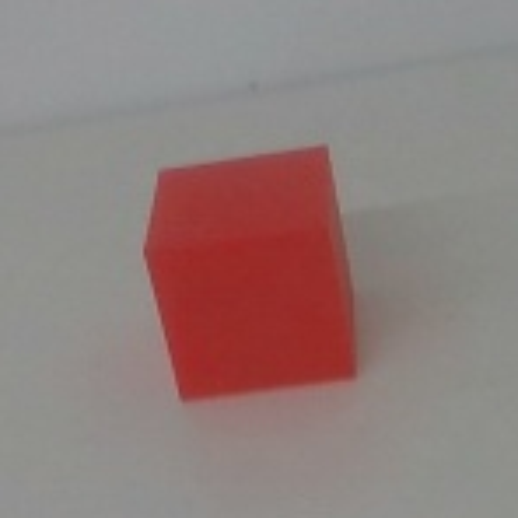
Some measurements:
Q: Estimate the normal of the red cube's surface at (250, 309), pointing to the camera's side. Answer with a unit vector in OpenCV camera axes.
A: (0.02, 0.60, -0.80)
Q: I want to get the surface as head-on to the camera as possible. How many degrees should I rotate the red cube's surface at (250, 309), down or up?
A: turn it up by 39 degrees
